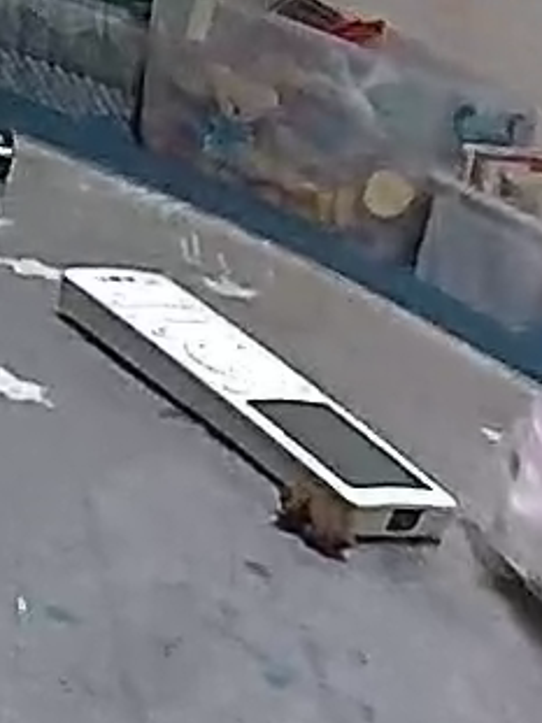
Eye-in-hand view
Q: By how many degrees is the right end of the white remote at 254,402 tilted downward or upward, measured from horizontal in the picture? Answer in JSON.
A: {"direction": "down", "degrees": 39}
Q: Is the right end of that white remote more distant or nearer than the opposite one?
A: nearer
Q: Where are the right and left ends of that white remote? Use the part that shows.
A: 425,549 and 74,263
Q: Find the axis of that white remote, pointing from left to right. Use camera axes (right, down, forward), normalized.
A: [0.56, 0.44, -0.70]
